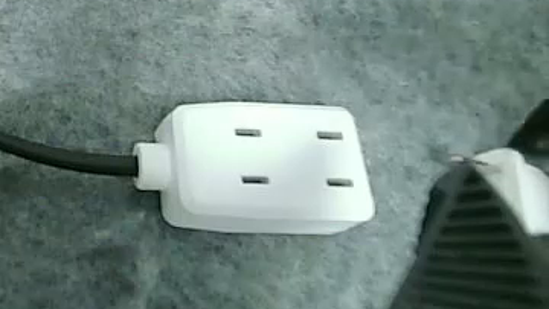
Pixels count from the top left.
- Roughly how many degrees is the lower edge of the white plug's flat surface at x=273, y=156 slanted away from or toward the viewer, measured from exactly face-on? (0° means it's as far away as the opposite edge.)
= 19 degrees toward the viewer.
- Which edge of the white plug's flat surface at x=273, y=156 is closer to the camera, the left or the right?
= The left edge.
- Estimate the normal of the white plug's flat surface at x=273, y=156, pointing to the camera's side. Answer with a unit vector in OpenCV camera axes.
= [0.39, -0.30, -0.87]
